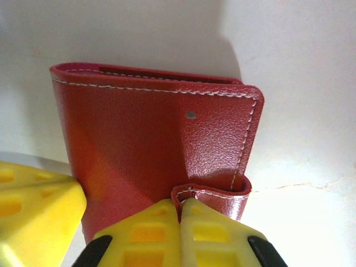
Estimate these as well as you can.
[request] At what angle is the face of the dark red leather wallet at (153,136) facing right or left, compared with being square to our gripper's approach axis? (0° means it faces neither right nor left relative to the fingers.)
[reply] Left by 2°.
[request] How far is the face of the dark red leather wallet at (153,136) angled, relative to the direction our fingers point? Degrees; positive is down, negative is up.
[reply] 0
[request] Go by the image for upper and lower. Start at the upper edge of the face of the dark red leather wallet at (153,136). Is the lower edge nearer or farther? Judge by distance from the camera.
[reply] Farther.
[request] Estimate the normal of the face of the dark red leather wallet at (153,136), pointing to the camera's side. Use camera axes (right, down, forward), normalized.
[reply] x=-0.04, y=0.45, z=-0.89
